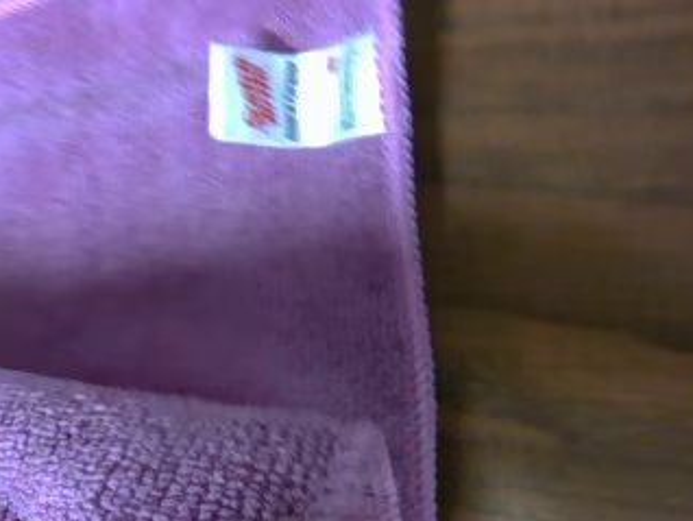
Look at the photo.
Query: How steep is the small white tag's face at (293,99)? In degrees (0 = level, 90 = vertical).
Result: 1°.
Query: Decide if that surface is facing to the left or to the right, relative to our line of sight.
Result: Left.
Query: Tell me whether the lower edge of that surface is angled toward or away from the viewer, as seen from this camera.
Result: Toward.
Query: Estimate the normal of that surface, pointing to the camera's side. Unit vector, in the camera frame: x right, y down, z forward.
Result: (-0.20, -0.16, -0.97)
